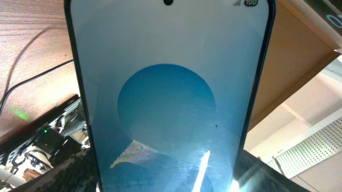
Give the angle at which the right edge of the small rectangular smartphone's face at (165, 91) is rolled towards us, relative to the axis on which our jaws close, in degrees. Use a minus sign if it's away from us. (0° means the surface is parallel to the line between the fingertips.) 0
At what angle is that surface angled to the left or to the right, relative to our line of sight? 2° left
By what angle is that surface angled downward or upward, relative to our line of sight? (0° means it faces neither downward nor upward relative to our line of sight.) 22° down
